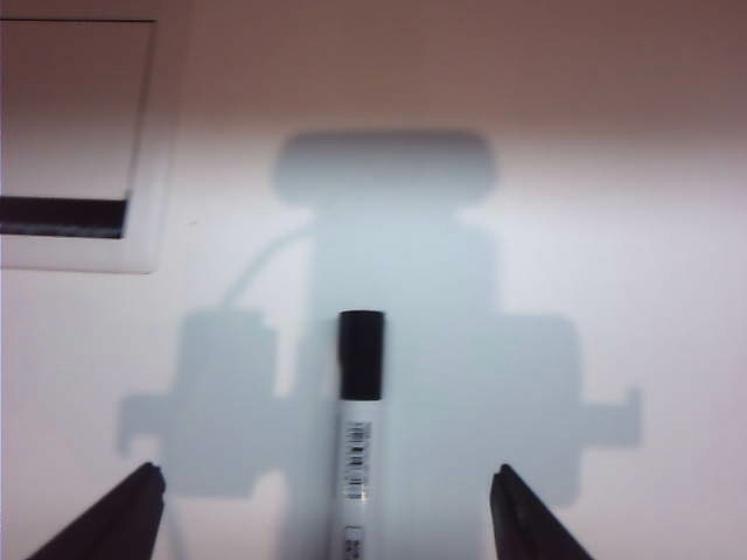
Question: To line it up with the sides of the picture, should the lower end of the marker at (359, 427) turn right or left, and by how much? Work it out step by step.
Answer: Ends: lower (355, 559); upper (363, 310)
Result: Turn it 2° right.

